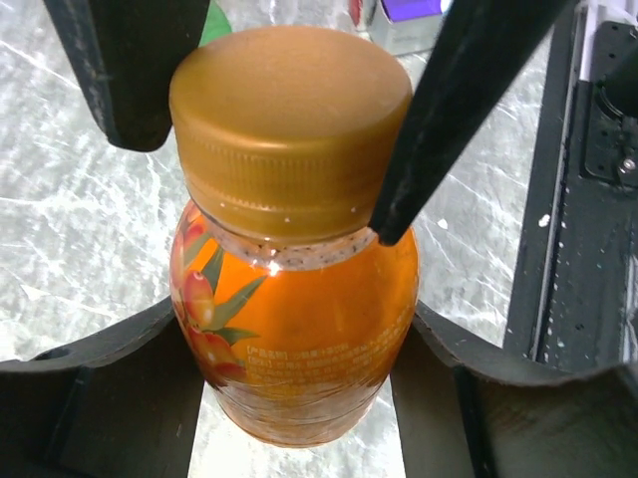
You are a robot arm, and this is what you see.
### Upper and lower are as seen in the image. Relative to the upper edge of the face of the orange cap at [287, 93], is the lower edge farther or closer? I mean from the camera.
Closer

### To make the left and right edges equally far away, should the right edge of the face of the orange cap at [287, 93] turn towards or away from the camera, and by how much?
Turn it towards the camera by 1°

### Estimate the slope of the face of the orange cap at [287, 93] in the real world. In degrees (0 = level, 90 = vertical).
21°

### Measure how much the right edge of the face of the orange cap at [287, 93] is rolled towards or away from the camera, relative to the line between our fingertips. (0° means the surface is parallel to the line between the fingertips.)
Away by 3°

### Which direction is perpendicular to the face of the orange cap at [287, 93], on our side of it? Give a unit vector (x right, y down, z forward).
x=0.06, y=-0.63, z=-0.78

